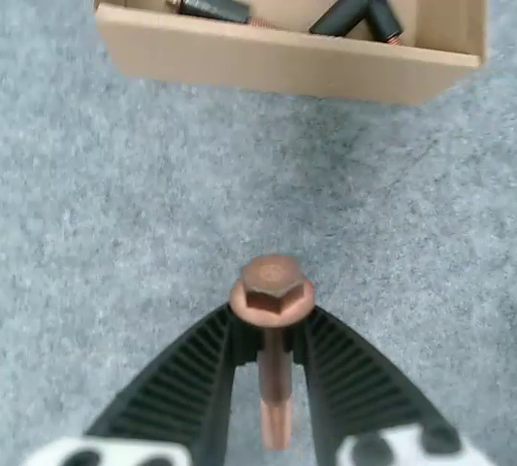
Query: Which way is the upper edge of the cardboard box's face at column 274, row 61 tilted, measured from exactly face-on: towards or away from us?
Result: Towards
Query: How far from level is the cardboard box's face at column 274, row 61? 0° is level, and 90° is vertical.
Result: 89°
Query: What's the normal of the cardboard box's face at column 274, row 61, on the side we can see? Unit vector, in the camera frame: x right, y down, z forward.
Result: x=-0.04, y=1.00, z=-0.02
